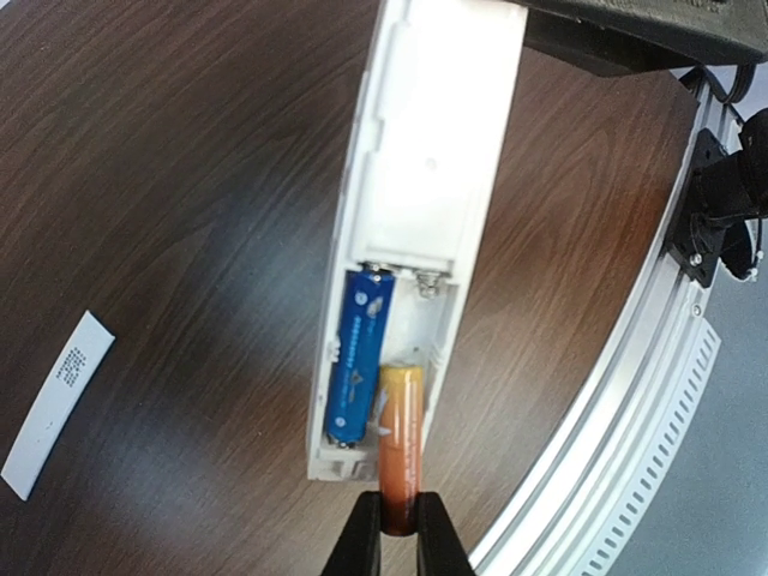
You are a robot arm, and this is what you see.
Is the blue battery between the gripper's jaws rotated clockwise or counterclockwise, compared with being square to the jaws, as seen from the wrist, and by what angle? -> CW by 10°
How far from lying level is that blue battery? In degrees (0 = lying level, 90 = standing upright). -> 27°
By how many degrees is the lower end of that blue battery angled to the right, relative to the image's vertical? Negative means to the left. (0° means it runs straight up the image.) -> -9
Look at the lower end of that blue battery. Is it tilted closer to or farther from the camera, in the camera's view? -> farther
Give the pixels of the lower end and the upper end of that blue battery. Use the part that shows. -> 344,444 and 371,267
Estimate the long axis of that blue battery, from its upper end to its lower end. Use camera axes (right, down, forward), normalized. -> (-0.17, 0.95, 0.26)
